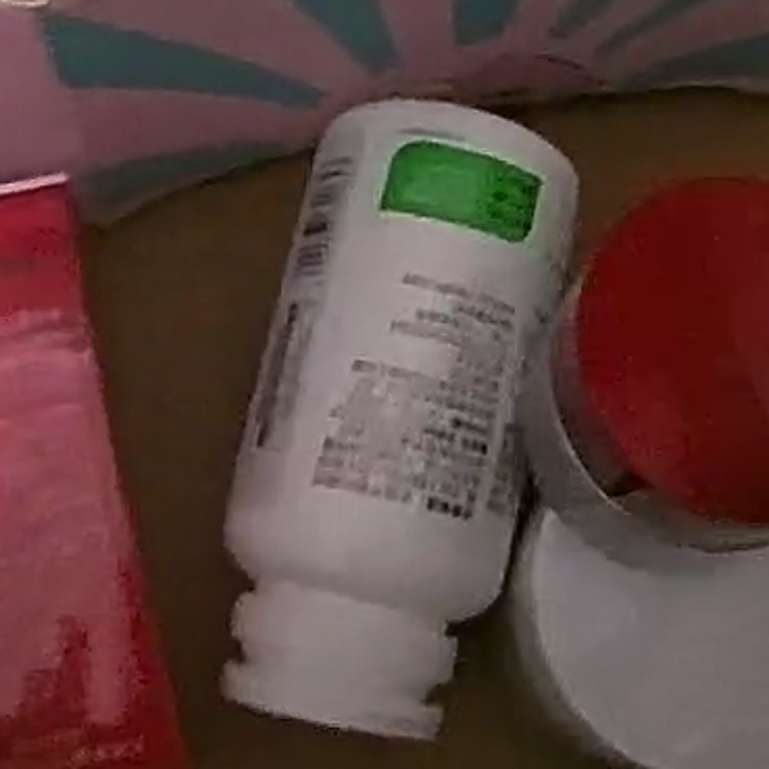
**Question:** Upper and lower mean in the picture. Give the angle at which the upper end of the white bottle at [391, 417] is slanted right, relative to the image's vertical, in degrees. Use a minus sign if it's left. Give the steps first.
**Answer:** Ends: upper [457, 104]; lower [325, 729]
Result: 12

